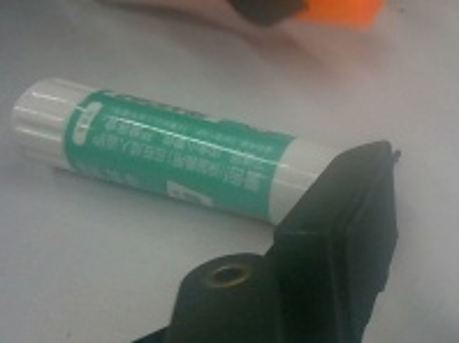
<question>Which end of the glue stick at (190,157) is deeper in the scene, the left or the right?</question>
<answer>The left end.</answer>
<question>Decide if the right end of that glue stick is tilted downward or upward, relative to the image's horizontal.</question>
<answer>Downward.</answer>
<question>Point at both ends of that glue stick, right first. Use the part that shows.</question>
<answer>(326,190) and (11,115)</answer>
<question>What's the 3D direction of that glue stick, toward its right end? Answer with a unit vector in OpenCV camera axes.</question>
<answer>x=0.86, y=0.23, z=-0.46</answer>
